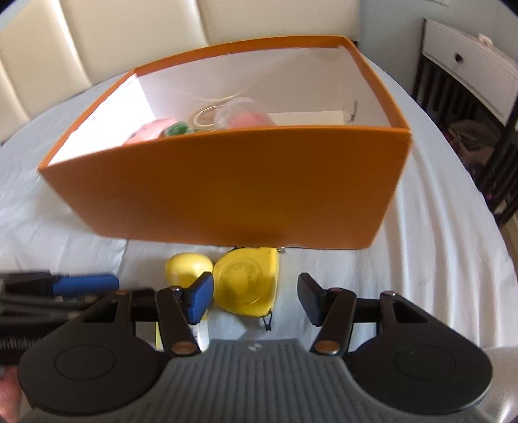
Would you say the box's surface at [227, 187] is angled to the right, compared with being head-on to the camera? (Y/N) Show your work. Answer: Normal (right, down, forward): [-0.12, 0.80, -0.59]
Result: N
